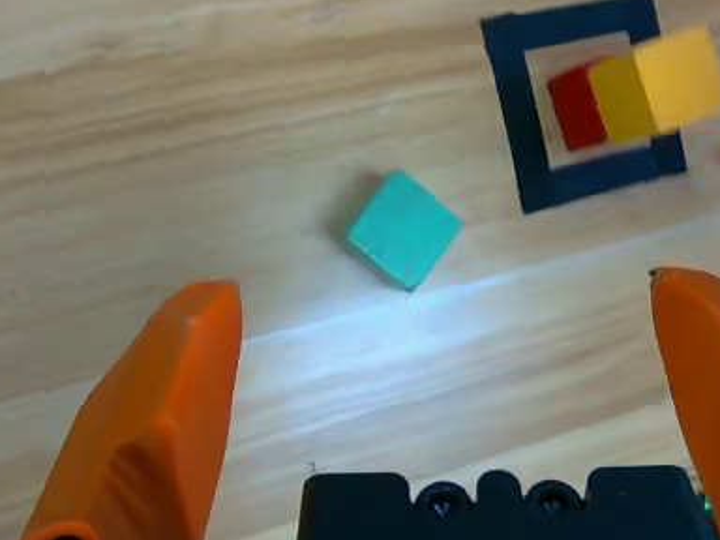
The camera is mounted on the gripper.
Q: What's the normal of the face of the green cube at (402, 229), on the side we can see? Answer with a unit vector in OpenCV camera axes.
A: (0.18, 0.01, -0.98)
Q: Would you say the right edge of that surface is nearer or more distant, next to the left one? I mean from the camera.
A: More distant
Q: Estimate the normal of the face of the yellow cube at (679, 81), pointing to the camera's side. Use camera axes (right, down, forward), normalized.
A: (0.19, 0.02, -0.98)
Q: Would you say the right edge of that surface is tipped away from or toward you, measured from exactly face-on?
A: Away from me
